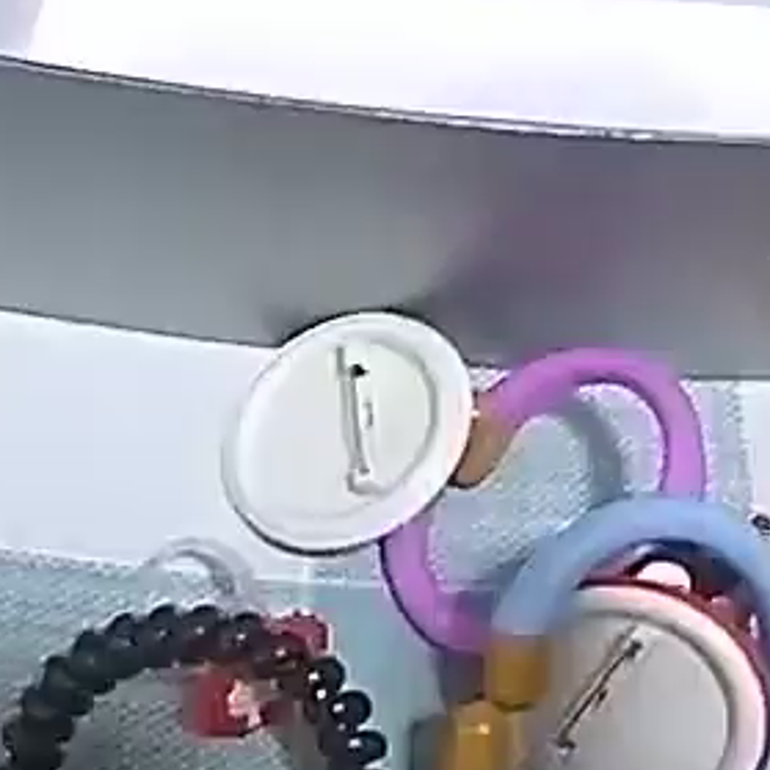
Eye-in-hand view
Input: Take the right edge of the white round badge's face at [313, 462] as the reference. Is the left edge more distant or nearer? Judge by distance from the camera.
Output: more distant
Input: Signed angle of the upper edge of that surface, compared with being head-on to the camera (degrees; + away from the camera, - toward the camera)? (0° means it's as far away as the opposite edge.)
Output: 28
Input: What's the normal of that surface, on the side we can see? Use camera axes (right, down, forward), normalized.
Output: x=-0.45, y=-0.44, z=-0.78
